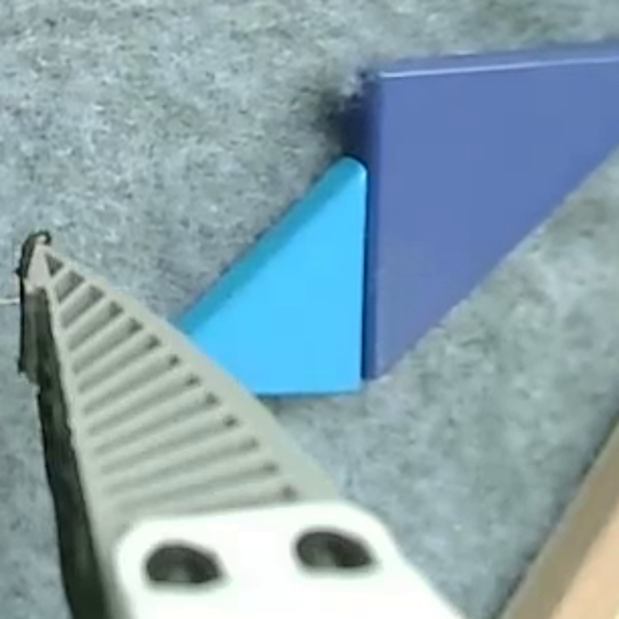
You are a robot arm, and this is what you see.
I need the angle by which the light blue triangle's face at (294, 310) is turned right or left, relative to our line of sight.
Right by 19 degrees.
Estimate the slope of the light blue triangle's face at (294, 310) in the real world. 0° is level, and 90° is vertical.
1 degree.
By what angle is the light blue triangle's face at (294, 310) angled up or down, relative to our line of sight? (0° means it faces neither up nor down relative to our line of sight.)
Down by 20 degrees.
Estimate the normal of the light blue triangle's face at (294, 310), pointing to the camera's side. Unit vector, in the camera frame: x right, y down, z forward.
x=0.32, y=0.33, z=-0.89
